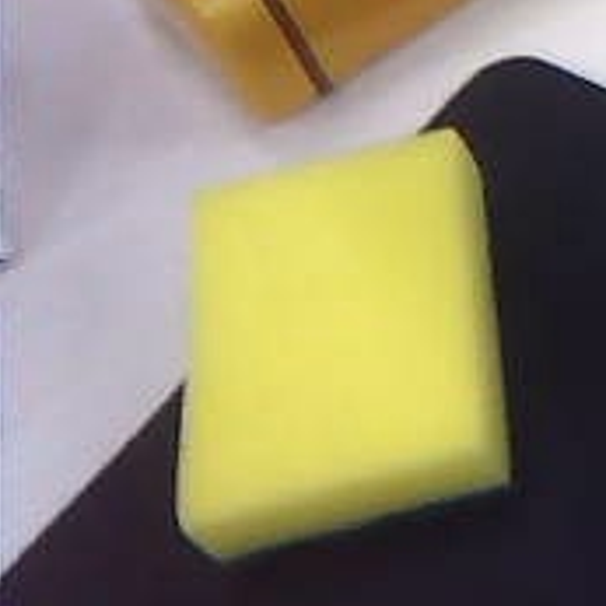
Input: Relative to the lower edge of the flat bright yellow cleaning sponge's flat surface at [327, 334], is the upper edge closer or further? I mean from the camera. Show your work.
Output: Normal (right, down, forward): [-0.33, -0.48, -0.81]
Result: Further.
